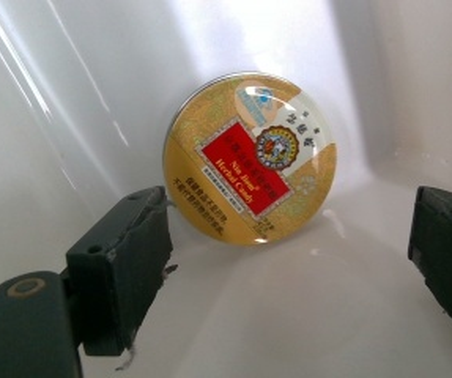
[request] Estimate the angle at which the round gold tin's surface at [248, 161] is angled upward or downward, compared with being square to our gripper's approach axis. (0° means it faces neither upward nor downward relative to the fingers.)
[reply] Downward by 1 degree.
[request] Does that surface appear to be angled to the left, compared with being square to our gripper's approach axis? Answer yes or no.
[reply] No.
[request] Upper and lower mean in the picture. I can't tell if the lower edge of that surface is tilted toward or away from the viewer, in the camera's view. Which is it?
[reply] Away from the viewer.
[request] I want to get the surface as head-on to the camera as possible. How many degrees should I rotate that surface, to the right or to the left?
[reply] Turn it to the left by 9 degrees.
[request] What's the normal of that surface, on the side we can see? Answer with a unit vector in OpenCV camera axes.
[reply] x=0.09, y=0.31, z=-0.95
